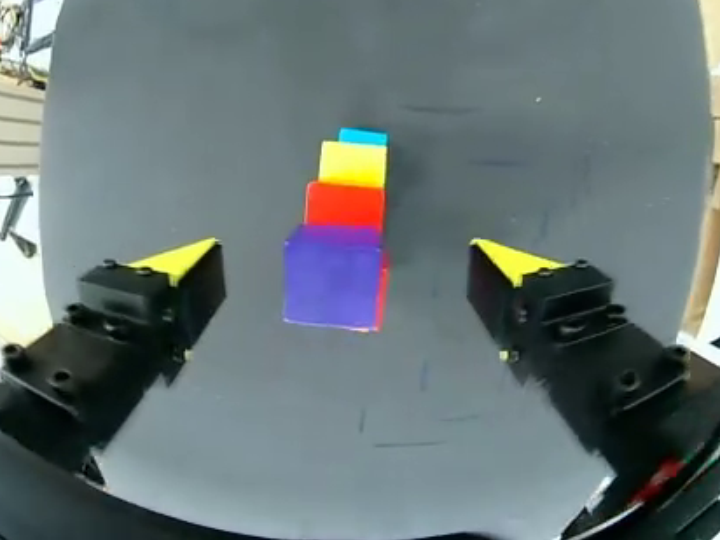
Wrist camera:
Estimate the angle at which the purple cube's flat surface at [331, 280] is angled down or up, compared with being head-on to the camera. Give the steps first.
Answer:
Normal (right, down, forward): (0.01, 0.44, -0.90)
Result: 28 degrees down
